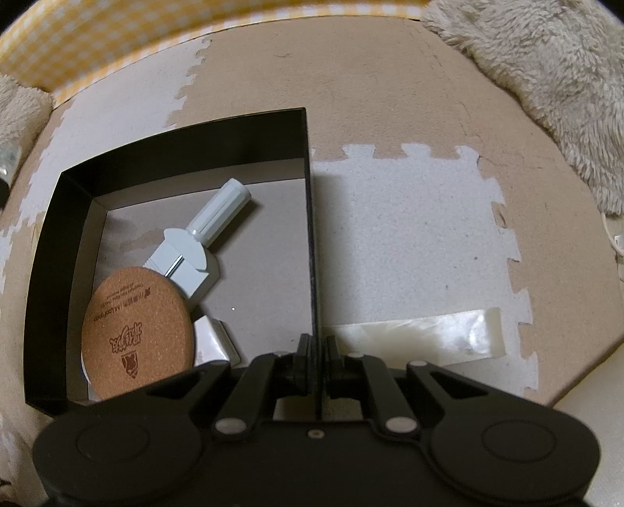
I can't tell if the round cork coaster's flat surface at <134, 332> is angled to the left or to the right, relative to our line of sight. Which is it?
left
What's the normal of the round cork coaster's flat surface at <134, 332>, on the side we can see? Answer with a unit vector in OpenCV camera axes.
x=-0.10, y=-0.33, z=-0.94
